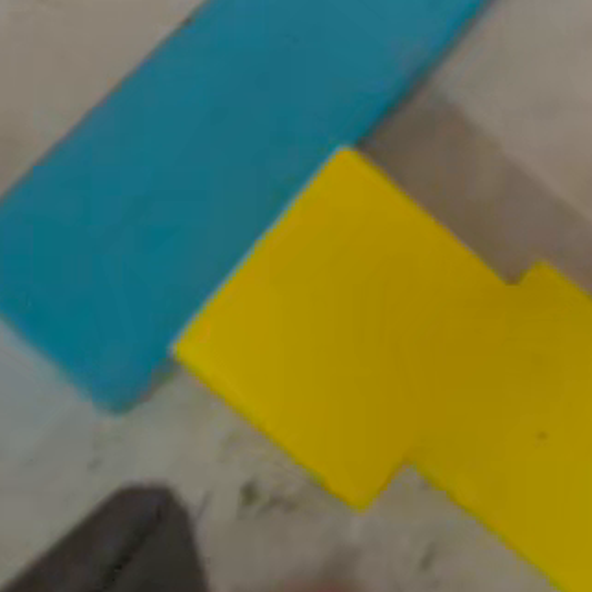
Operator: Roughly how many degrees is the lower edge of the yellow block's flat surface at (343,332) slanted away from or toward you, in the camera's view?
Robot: Toward me by 5 degrees.
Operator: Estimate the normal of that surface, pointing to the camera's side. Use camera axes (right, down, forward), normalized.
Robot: x=0.01, y=-0.10, z=-0.99
